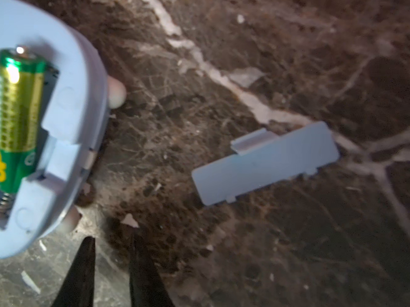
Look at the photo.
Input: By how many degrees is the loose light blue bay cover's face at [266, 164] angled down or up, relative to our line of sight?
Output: down by 10°
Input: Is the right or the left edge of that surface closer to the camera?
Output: left
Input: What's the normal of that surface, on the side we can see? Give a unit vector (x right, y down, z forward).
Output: [0.23, 0.13, -0.97]
